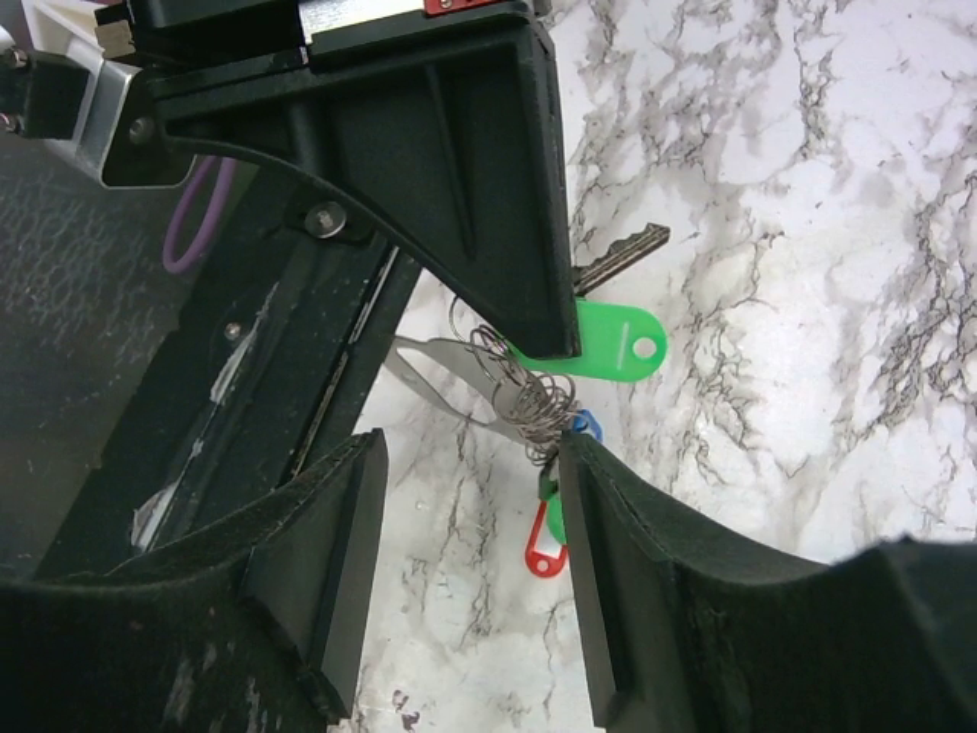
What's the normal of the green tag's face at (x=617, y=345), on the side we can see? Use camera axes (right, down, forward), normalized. (-0.14, 0.30, -0.94)
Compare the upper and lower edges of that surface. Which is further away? Lower.
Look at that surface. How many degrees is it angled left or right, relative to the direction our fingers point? 9 degrees left.
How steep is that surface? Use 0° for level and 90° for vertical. 40 degrees.
